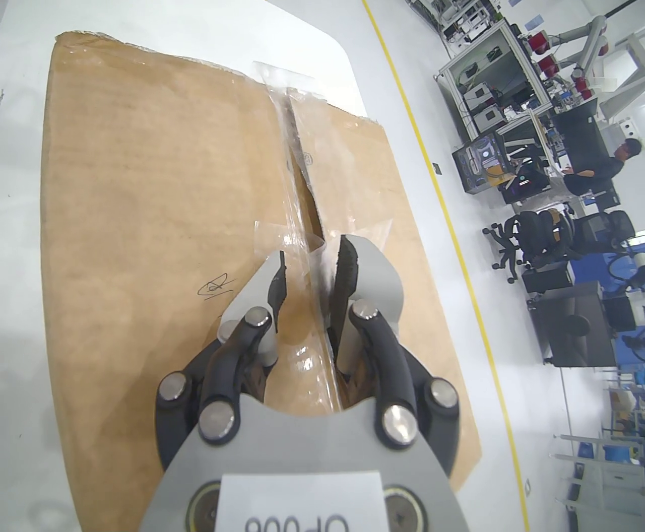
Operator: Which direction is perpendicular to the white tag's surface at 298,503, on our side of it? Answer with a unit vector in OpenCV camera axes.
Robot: x=0.02, y=-0.80, z=-0.60
